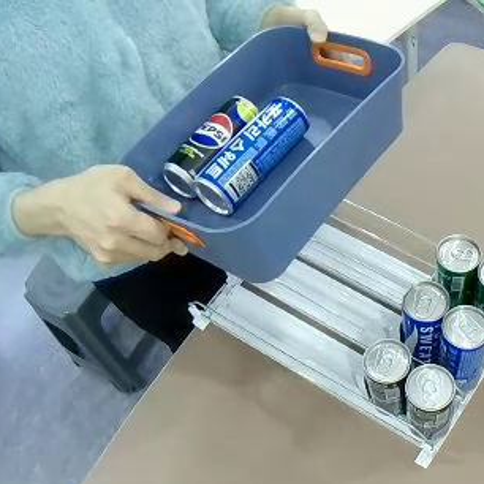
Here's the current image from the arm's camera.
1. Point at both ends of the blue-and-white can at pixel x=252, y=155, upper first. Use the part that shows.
x=299, y=106 and x=207, y=206
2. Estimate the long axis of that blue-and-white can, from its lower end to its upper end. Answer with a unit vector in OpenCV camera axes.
x=0.59, y=-0.74, z=0.31
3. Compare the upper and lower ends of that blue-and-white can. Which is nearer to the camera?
Lower.
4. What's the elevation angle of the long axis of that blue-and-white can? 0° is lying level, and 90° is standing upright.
2 degrees.
